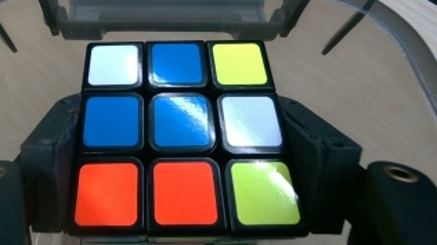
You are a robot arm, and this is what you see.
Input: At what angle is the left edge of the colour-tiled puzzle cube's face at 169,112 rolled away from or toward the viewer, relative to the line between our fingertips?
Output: Away from the viewer by 2°
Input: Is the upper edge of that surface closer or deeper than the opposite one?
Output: Deeper
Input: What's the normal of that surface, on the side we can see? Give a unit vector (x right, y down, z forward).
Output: (0.18, -0.42, -0.89)
